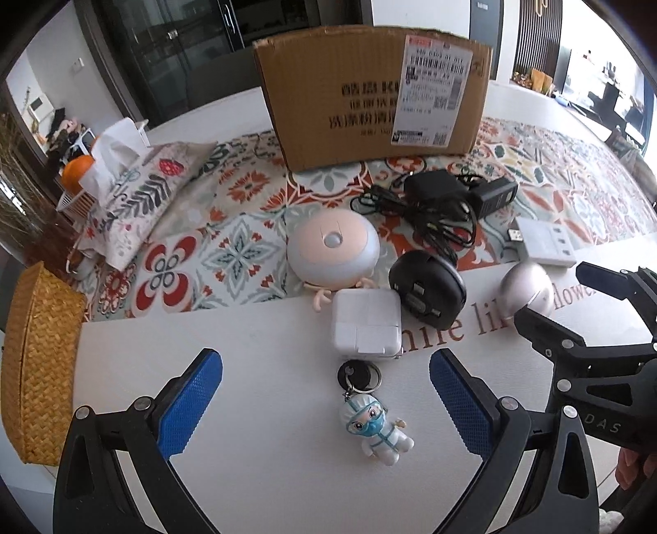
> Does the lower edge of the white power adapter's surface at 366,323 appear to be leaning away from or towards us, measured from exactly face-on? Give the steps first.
Normal (right, down, forward): (-0.13, -0.50, -0.86)
Result: Towards
